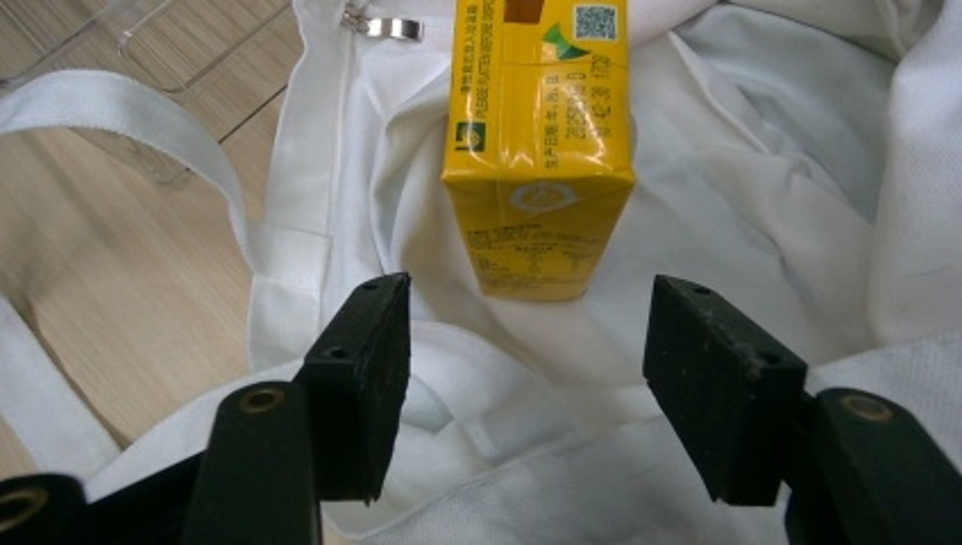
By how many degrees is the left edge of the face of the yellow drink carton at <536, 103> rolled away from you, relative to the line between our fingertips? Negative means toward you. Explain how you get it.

Normal (right, down, forward): x=-0.10, y=-0.25, z=-0.96
Line between the fingertips: x=1.00, y=0.01, z=0.01
Result: 6

